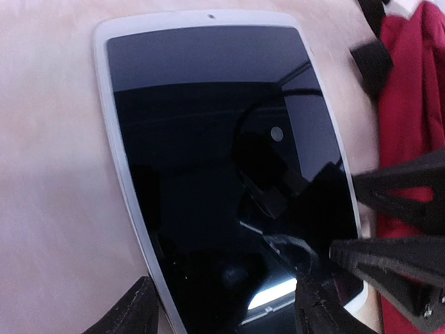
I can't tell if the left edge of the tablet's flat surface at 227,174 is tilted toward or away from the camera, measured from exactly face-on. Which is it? toward the camera
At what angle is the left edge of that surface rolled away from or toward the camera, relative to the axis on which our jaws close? toward the camera by 20 degrees
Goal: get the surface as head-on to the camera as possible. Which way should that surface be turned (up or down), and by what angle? turn it down by 5 degrees
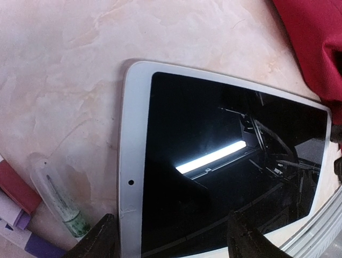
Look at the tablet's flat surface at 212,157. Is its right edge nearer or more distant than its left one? more distant
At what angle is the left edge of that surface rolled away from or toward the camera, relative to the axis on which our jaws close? toward the camera by 19 degrees
